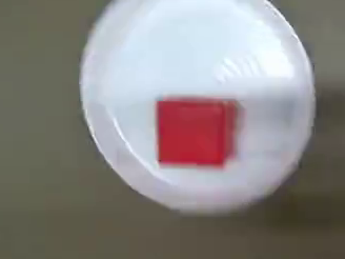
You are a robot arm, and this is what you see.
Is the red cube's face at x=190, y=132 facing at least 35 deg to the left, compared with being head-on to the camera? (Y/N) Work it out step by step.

Normal (right, down, forward): (-0.35, 0.13, -0.93)
Result: N

